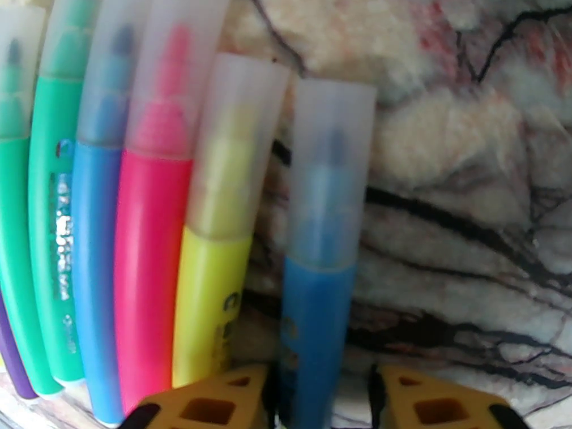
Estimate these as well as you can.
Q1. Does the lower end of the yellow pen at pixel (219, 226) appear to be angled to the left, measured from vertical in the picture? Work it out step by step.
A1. Ends: lower (197, 391); upper (255, 58)
Result: yes

